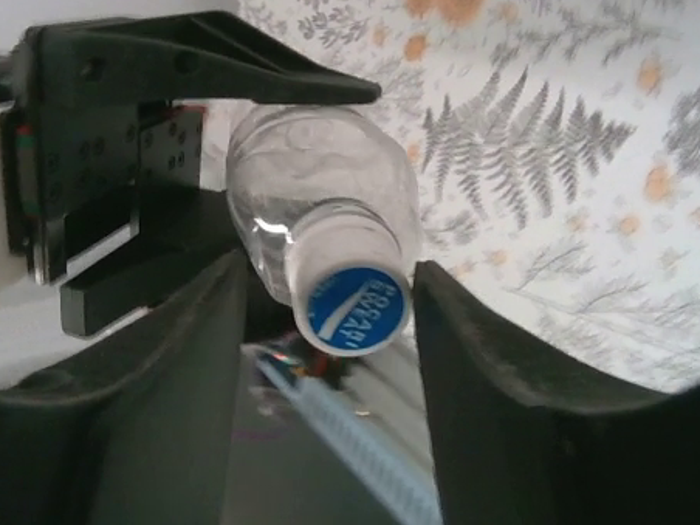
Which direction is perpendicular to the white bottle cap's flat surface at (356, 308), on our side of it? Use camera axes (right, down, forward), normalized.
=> [0.06, 0.46, -0.89]
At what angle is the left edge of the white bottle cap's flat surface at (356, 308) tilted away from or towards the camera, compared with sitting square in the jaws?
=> Towards by 2 deg
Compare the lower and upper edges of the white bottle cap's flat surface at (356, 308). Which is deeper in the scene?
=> Lower
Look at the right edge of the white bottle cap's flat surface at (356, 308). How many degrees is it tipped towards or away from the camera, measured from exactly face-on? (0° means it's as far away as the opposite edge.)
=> Away by 5 deg
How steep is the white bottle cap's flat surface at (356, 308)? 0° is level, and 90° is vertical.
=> 58 deg
